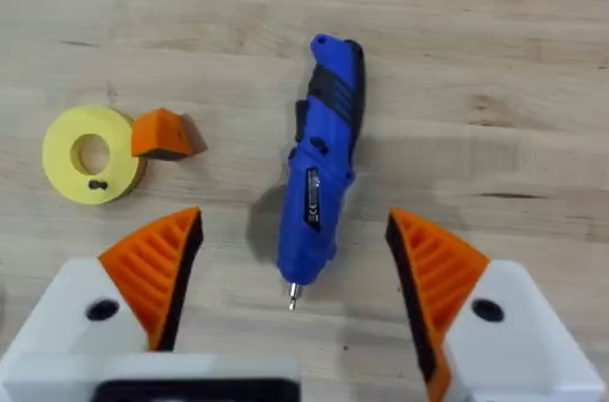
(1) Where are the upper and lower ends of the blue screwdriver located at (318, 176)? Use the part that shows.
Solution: (343, 37) and (293, 310)
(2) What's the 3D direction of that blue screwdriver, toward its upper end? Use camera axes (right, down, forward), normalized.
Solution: (0.18, -0.98, -0.02)
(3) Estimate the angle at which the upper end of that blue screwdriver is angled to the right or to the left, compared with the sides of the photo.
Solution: To the right by 10°
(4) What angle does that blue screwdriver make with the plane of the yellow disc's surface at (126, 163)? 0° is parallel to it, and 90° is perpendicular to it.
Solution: 2°
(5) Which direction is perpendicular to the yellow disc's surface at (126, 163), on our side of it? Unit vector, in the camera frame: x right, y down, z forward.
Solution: (-0.02, 0.06, -1.00)
